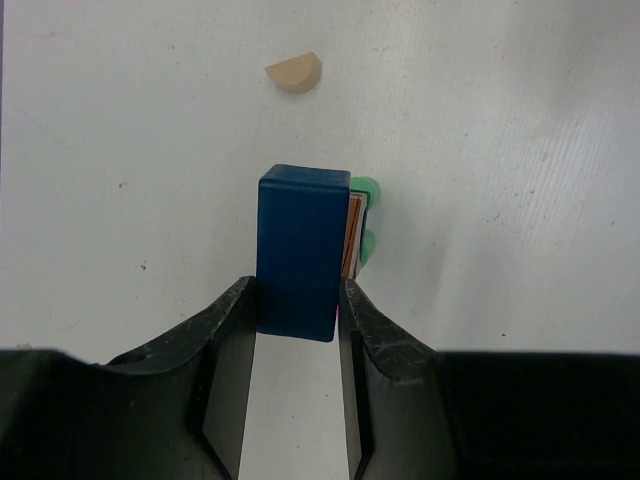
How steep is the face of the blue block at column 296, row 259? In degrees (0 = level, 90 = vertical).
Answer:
15 degrees
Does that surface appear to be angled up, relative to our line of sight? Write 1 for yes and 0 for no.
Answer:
0
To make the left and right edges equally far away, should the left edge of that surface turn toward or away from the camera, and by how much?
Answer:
turn it toward the camera by 6 degrees
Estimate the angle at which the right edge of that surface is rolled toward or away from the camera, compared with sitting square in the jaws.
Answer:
toward by 3 degrees
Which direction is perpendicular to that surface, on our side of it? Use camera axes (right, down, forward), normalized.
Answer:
x=-0.05, y=0.33, z=-0.94
